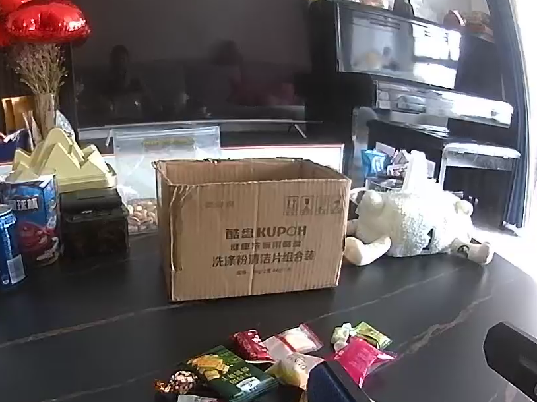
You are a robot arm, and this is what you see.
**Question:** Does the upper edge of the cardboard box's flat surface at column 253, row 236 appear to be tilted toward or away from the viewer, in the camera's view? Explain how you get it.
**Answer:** Normal (right, down, forward): x=0.33, y=0.30, z=-0.89
Result: Toward.

